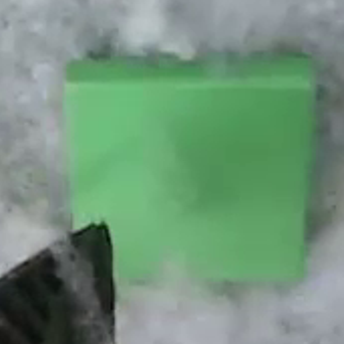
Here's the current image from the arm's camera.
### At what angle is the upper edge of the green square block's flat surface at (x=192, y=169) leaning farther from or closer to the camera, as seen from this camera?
closer by 31 deg

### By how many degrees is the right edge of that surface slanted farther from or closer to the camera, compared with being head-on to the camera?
closer by 3 deg

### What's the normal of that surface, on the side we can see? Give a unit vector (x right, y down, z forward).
[-0.06, 0.52, -0.85]

